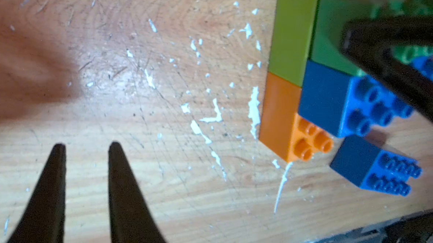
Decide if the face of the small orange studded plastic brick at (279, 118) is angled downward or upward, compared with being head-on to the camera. down
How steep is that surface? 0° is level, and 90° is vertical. 86°
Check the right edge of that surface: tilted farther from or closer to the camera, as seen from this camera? closer
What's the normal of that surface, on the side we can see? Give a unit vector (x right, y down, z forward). [-0.79, 0.24, -0.56]
